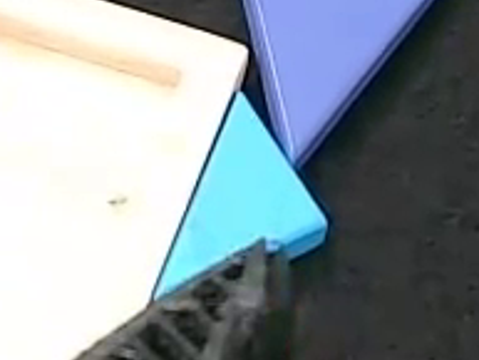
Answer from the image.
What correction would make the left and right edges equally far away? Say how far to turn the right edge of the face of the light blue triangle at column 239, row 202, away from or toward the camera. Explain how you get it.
Normal (right, down, forward): x=-0.01, y=-0.51, z=-0.86
Result: 0°
